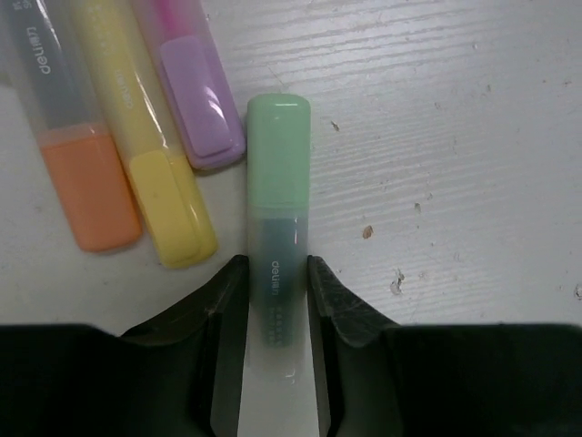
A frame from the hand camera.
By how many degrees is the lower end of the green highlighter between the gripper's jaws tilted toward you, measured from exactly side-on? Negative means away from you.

-10

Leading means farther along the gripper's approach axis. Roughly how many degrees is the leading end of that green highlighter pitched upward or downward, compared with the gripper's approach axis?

up by 48 deg

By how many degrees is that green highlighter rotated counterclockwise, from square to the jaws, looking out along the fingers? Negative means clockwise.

-1

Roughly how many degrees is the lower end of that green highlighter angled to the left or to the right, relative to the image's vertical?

0 deg

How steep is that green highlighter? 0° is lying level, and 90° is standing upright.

0 deg

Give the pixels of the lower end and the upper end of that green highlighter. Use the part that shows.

(277, 347) and (277, 94)

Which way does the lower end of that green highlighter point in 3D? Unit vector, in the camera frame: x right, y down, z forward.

(-0.01, 0.99, 0.14)

